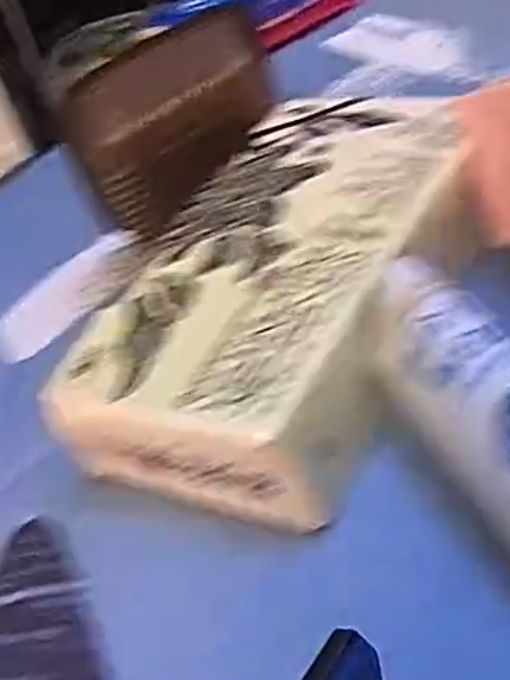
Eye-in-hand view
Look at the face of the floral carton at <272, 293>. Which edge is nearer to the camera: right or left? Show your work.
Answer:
Normal (right, down, forward): x=-0.41, y=-0.68, z=-0.61
Result: The right edge.
